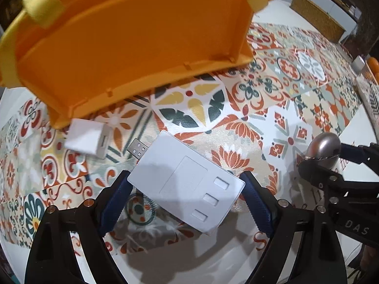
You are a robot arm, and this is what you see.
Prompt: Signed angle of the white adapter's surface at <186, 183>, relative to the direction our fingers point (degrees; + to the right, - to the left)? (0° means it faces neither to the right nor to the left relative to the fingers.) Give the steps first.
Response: Normal (right, down, forward): (0.00, -0.29, -0.96)
Fingers: (-0.03, -0.33, 0.94)
Result: -3

